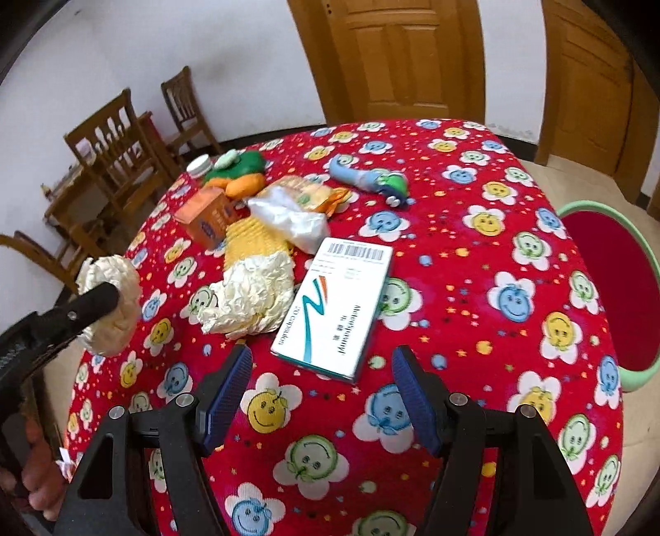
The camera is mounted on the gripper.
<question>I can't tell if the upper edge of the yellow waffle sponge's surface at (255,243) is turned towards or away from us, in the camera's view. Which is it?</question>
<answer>away</answer>
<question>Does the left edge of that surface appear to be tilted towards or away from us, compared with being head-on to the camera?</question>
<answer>away</answer>
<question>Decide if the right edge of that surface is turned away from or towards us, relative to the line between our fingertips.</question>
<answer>towards</answer>
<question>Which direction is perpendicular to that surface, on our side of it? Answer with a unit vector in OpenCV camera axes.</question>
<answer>(-0.15, -0.73, -0.67)</answer>
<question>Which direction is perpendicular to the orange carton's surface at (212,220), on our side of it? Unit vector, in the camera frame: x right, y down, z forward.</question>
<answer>(0.78, 0.33, -0.52)</answer>
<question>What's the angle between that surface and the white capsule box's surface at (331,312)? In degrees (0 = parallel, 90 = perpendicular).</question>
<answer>87°</answer>
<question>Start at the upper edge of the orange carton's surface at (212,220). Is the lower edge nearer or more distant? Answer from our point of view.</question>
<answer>more distant</answer>
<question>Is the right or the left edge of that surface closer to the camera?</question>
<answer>left</answer>
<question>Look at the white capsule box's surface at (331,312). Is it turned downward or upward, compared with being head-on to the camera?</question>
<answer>up</answer>
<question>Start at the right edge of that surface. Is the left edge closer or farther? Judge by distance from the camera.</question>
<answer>farther</answer>
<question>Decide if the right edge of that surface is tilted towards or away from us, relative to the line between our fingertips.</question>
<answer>towards</answer>
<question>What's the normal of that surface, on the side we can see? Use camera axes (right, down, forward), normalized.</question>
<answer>(-0.18, -0.61, -0.77)</answer>
